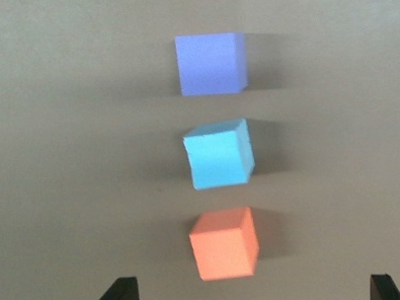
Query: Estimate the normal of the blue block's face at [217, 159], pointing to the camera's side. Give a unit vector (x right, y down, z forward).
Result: (-0.22, 0.29, -0.93)
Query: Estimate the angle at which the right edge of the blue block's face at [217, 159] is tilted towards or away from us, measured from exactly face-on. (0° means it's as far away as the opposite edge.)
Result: Towards by 11 degrees.
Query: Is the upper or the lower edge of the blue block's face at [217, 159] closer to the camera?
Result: Upper.
